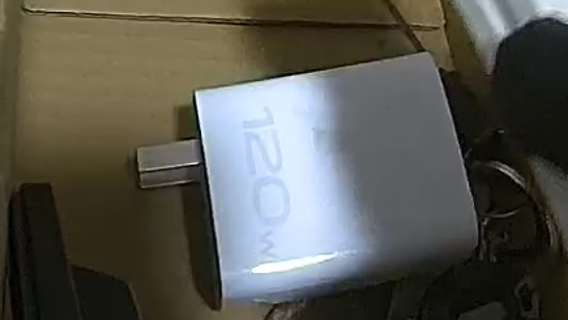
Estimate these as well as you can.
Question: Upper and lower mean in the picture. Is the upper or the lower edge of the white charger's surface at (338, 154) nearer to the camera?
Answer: lower

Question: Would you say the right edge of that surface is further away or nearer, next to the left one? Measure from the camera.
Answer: further away

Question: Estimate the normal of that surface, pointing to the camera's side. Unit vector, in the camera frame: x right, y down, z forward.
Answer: (0.14, -0.33, -0.93)

